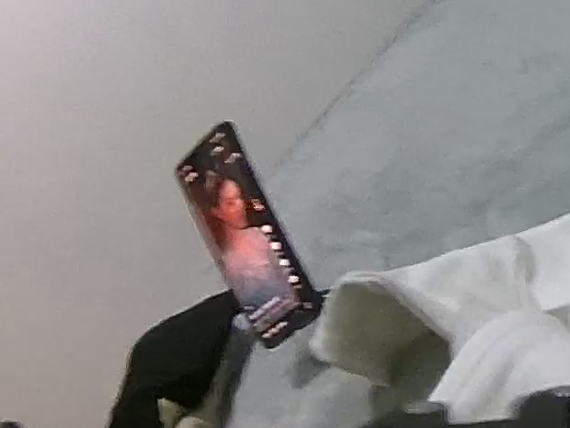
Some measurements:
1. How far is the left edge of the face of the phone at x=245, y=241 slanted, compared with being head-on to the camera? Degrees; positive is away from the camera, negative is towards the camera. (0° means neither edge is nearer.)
38
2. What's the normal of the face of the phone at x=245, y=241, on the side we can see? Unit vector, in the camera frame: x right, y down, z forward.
(-0.56, 0.12, -0.82)
